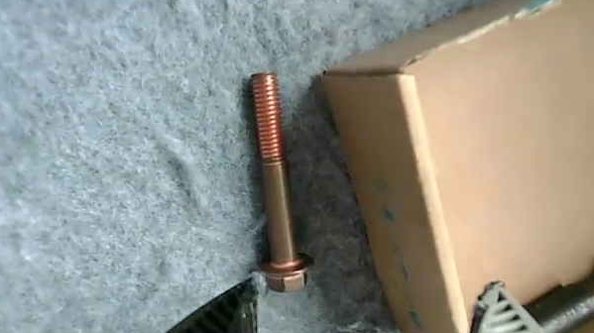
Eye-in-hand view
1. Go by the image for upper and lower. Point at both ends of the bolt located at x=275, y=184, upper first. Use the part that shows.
x=263, y=73 and x=287, y=291
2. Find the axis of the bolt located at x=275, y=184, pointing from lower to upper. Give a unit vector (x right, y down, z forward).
(-0.10, -0.98, -0.15)
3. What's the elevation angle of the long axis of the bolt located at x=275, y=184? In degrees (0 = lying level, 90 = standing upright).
3 degrees
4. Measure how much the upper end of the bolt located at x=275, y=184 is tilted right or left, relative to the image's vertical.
Left by 6 degrees
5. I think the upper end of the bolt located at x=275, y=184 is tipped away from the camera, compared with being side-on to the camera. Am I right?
No
